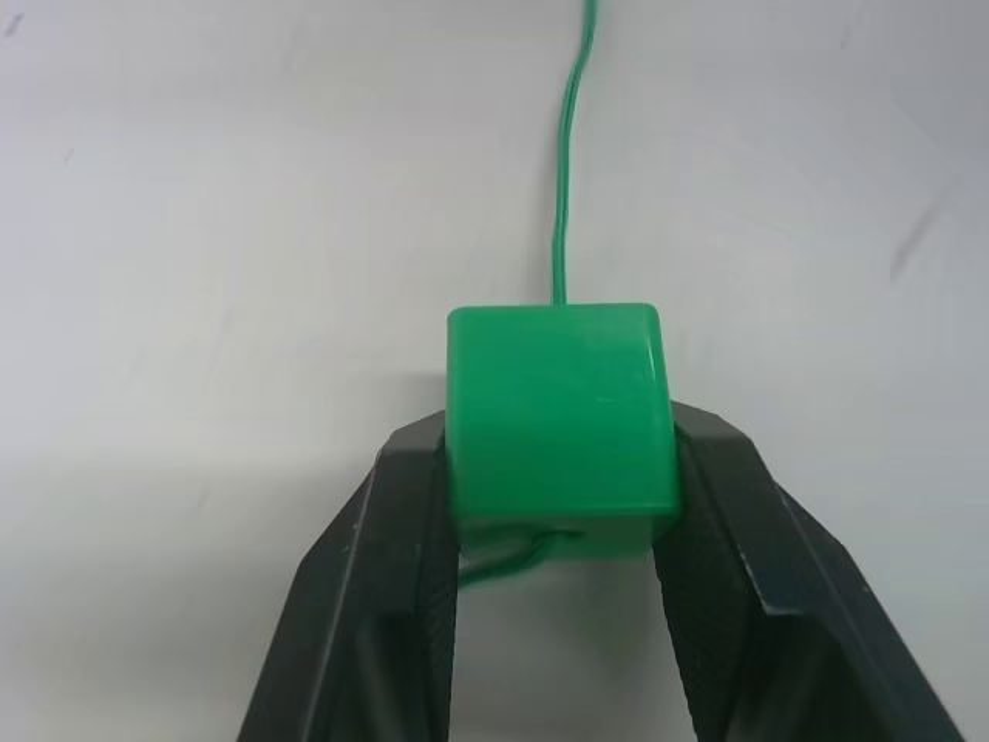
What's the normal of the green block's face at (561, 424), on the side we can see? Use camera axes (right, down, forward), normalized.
[-0.08, -0.35, -0.93]

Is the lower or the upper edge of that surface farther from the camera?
upper

